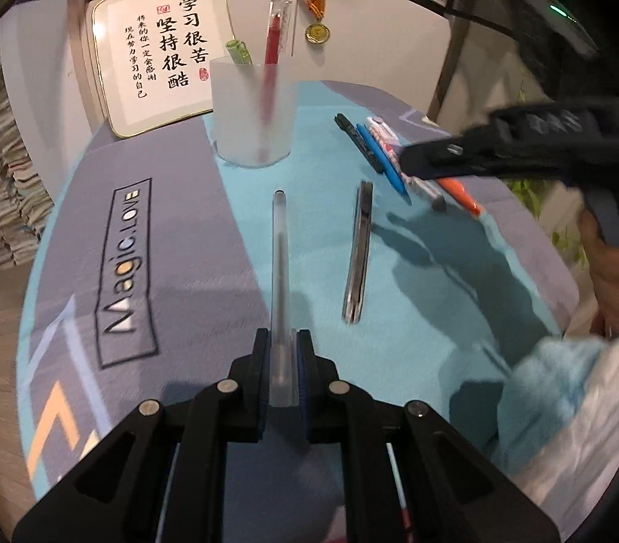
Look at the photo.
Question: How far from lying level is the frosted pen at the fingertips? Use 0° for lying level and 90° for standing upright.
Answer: 1 degree

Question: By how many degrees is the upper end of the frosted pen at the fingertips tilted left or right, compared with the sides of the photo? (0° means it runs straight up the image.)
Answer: 1 degree left

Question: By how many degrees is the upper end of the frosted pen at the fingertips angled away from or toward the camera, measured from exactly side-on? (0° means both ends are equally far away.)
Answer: 33 degrees away

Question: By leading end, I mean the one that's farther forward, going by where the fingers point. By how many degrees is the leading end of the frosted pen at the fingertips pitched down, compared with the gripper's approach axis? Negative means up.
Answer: -42

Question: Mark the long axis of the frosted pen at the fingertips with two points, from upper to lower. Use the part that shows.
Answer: (279, 190) and (282, 407)

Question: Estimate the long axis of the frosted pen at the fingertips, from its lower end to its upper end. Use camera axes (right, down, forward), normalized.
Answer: [-0.07, -0.84, 0.54]

